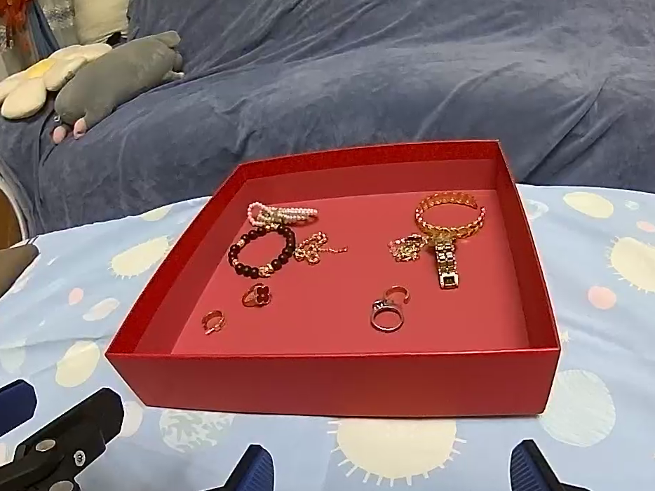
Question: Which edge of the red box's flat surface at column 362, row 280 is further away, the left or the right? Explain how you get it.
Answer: Normal (right, down, forward): [-0.21, -0.80, -0.56]
Result: left

